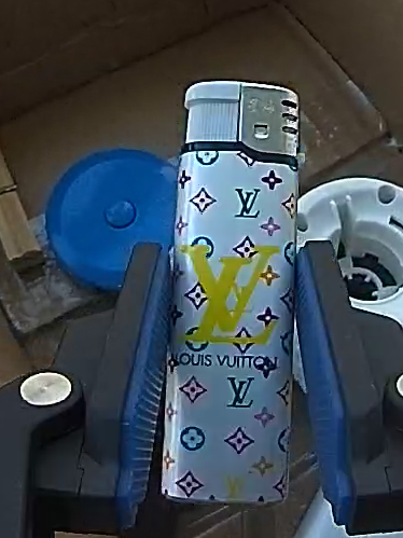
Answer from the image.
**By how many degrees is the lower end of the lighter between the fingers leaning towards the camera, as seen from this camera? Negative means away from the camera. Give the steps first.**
Ends: lower x=224, y=503; upper x=234, y=81
Axis, upper to lower (right, down, forward): x=-0.03, y=1.00, z=-0.05
Result: 1

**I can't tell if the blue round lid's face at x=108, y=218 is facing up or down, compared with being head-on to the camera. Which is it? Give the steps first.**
Normal (right, down, forward): x=-0.05, y=-0.30, z=-0.95
Result: up

